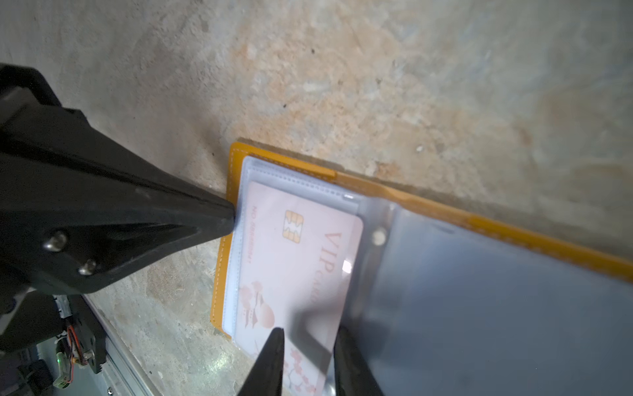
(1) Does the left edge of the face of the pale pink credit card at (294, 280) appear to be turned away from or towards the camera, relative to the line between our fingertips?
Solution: away from the camera
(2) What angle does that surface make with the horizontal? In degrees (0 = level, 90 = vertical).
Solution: 3 degrees
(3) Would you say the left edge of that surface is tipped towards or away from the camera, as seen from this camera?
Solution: away from the camera
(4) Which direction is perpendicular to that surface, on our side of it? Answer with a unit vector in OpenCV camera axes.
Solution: (-0.47, 0.06, -0.88)
